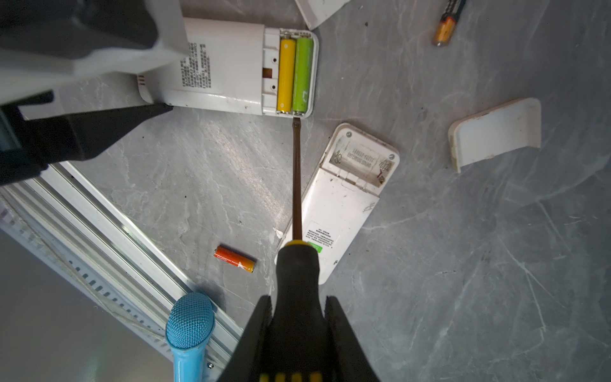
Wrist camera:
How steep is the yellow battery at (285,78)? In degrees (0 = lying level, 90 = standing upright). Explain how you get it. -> Ends: upper (287,38); lower (284,112)
Axis, lower to upper (right, down, forward): x=0.10, y=-0.92, z=-0.38
Up: x=-0.05, y=0.40, z=-0.91
Result: 2 deg
